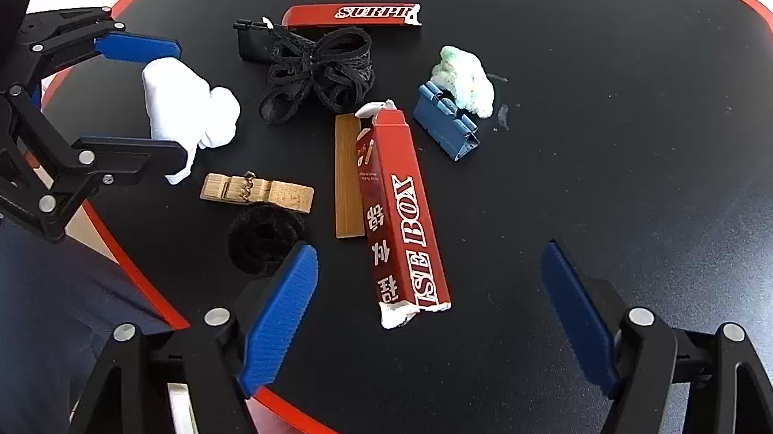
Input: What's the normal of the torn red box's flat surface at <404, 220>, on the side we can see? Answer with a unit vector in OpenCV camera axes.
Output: (0.18, -0.36, -0.91)
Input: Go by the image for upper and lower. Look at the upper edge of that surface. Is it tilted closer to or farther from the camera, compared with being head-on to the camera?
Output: Farther
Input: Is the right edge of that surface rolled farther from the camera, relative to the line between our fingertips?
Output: Yes
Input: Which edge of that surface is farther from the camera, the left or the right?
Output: Right
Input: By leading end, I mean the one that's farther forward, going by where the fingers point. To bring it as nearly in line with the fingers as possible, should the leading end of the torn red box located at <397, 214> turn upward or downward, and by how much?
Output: Turn it 47° down
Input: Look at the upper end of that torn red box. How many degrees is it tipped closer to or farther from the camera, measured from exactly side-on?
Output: 21° farther
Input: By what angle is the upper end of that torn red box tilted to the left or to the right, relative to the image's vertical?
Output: 10° left
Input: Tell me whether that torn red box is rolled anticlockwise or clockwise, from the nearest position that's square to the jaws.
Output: Anticlockwise
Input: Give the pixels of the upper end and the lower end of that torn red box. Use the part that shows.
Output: <379, 103> and <417, 323>
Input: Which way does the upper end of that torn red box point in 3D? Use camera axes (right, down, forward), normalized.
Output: (-0.15, -0.93, 0.33)
